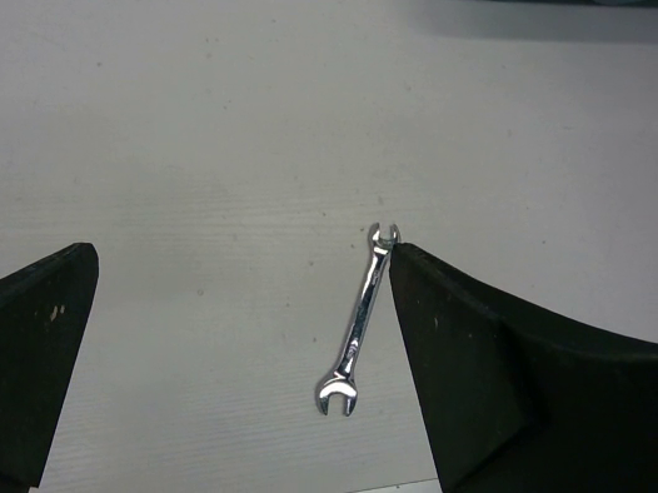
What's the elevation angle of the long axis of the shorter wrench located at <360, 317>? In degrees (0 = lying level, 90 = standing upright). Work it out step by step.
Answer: Ends: upper <388, 223>; lower <330, 416>
Axis, lower to upper (right, down, forward): x=0.31, y=-0.92, z=0.25
Up: x=0.32, y=-0.12, z=-0.94
Result: 1°.
